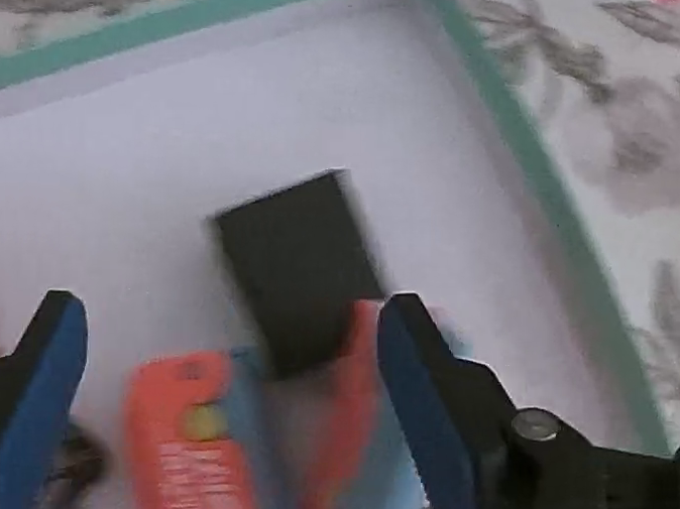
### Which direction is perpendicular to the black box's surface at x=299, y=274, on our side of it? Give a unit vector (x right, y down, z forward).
x=0.19, y=-0.21, z=-0.96

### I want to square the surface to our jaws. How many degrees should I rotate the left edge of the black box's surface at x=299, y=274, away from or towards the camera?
Turn it 1 deg away from the camera.

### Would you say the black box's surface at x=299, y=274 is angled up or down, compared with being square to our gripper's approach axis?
Up.

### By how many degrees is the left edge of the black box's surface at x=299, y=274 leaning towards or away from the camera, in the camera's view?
8 deg towards.

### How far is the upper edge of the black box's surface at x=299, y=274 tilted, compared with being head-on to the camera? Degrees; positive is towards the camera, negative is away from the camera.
-10

